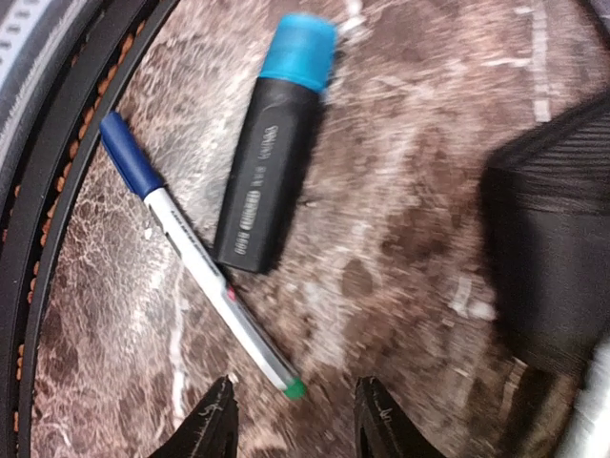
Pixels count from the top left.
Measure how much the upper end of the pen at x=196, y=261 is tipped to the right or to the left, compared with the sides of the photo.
to the left by 34 degrees

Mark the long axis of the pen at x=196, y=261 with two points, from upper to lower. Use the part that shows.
x=107, y=114 and x=300, y=397

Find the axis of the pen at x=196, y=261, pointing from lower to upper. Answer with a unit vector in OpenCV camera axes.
[-0.57, -0.82, -0.04]

